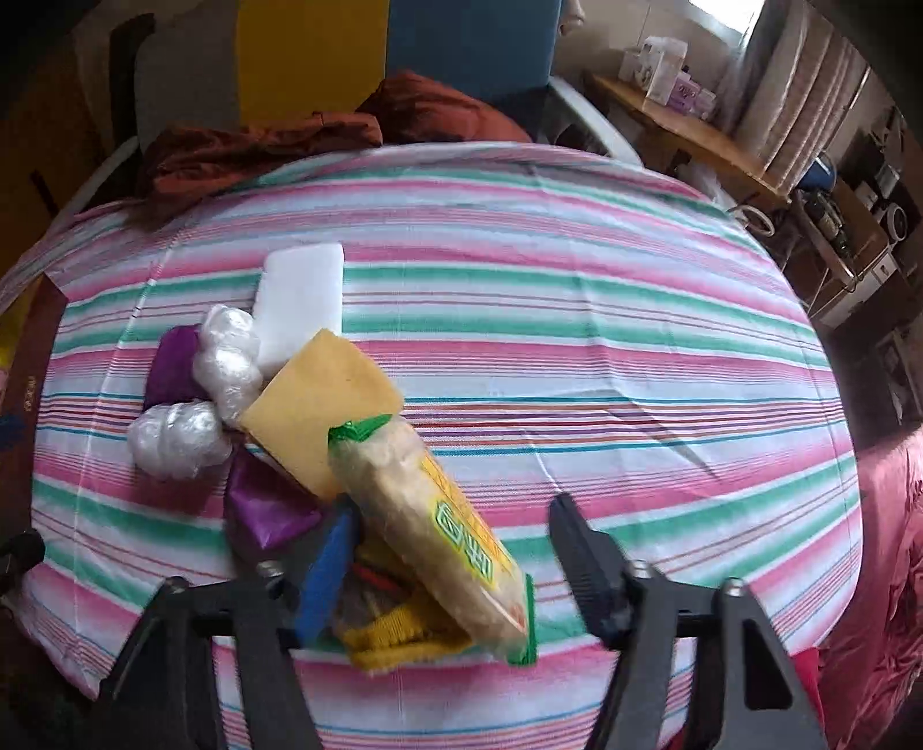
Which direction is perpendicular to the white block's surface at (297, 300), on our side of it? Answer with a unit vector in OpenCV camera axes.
[0.11, -0.49, -0.87]
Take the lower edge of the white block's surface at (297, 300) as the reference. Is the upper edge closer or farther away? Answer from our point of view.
Farther away.
